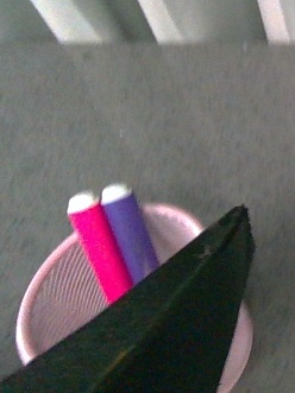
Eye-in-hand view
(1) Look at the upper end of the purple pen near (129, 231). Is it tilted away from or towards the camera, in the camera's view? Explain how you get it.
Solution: Ends: upper (113, 184); lower (146, 279)
Axis, lower to upper (right, down, forward): (-0.31, -0.91, -0.29)
Result: Towards
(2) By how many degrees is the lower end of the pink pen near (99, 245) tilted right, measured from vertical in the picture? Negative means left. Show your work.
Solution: Ends: lower (121, 297); upper (77, 193)
Result: 23
